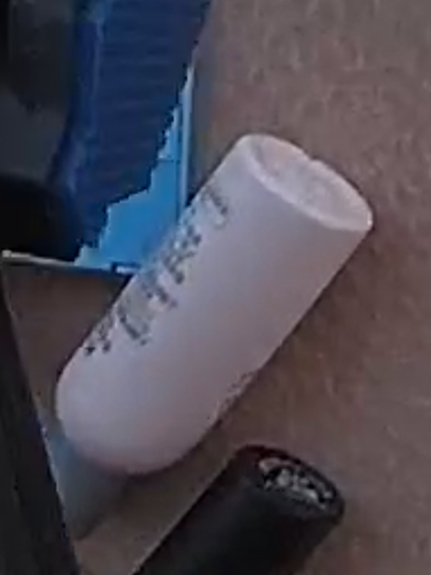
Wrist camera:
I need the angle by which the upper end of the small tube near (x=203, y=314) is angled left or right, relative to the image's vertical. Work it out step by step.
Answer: Ends: upper (x=320, y=161); lower (x=84, y=461)
Result: right by 38°
